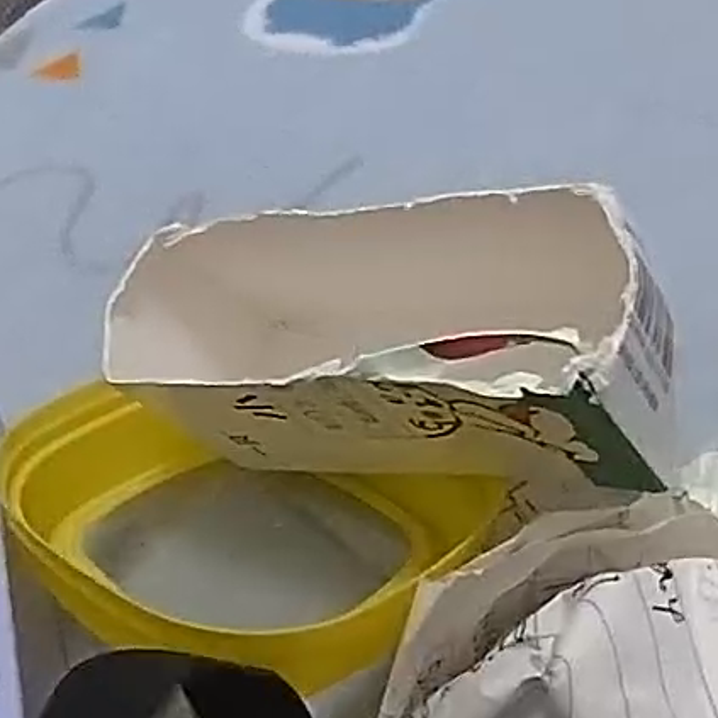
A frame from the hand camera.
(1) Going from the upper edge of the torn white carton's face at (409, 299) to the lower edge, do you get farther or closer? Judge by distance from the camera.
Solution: closer
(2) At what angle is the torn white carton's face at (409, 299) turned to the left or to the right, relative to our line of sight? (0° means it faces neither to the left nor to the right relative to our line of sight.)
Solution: 34° left
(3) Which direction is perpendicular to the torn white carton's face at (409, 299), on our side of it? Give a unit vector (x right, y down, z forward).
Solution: (-0.56, -0.32, -0.76)
